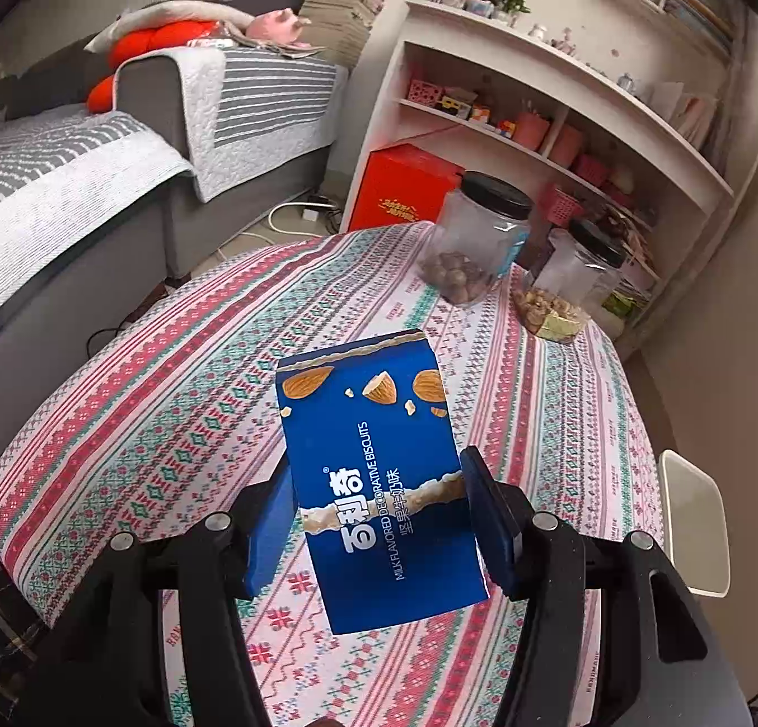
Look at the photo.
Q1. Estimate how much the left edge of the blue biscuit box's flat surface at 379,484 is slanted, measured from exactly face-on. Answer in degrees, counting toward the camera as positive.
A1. 2

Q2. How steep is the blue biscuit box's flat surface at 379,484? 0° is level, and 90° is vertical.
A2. 29°.

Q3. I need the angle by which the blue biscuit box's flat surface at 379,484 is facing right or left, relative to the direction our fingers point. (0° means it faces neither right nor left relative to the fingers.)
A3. Right by 2°.

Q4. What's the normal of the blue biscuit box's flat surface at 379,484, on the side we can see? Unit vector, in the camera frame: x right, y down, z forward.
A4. [0.04, -0.27, -0.96]

